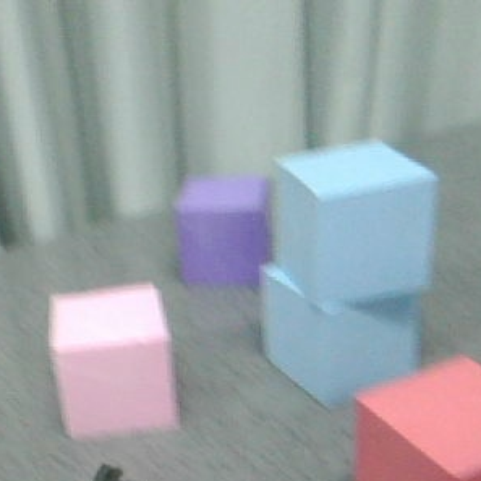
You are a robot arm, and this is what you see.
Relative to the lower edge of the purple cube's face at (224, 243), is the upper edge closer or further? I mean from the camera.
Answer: closer
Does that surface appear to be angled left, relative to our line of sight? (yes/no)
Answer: yes
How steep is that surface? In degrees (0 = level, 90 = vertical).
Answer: 89 degrees
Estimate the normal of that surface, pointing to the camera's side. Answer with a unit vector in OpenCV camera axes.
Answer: x=-0.14, y=0.43, z=-0.89
